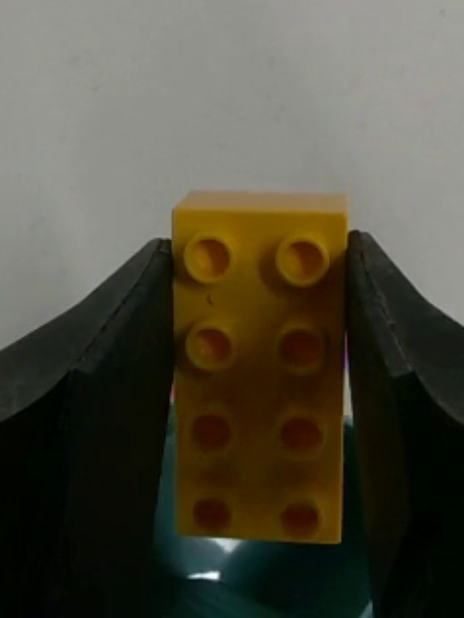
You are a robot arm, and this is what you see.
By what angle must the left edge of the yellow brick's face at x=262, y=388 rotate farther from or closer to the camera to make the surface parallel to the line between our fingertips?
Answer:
Turn it closer to the camera by 1°.
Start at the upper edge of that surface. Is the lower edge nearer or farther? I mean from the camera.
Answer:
Farther.
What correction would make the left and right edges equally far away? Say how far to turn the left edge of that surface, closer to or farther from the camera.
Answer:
Turn it closer to the camera by 3°.
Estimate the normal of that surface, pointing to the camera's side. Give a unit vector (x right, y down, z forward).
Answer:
(-0.09, 0.24, -0.97)
